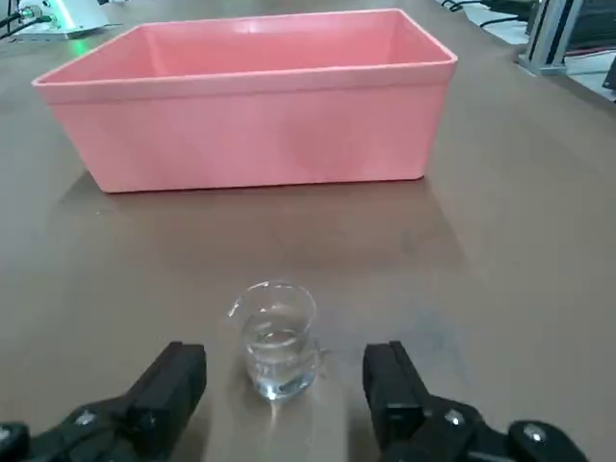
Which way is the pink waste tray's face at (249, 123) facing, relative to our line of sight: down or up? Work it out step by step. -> Normal (right, down, forward): (0.00, 0.70, -0.72)
Result: down
